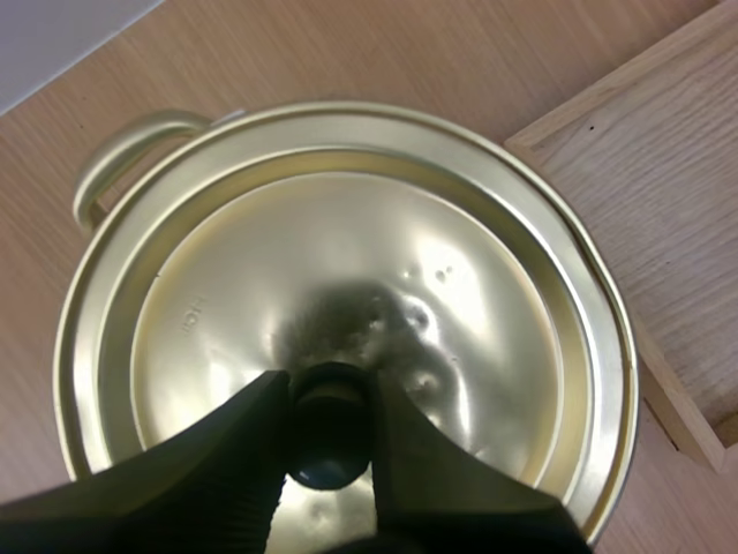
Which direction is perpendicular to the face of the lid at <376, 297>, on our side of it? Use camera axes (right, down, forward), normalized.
(-0.08, 0.12, -0.99)

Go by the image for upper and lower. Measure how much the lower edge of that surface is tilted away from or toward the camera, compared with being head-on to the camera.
10° away from the camera

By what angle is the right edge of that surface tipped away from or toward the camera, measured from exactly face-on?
4° toward the camera

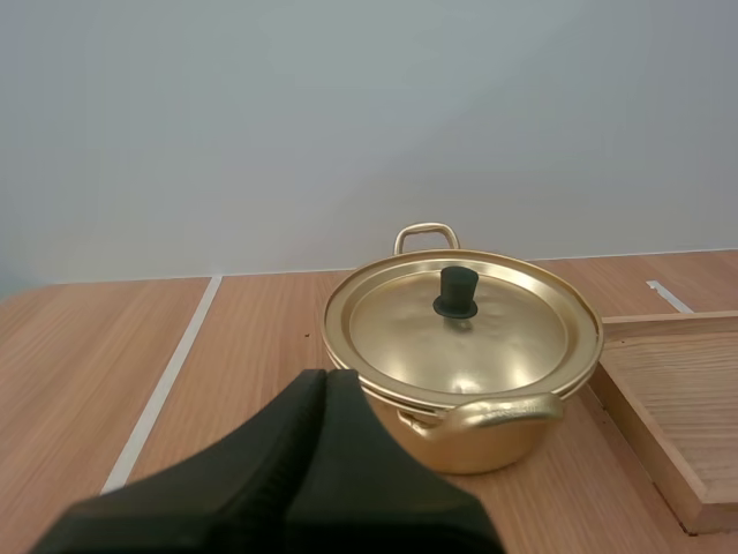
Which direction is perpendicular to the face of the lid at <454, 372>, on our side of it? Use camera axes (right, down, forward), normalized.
(-0.05, -0.87, -0.49)

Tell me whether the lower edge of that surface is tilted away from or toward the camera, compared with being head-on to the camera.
Toward the camera

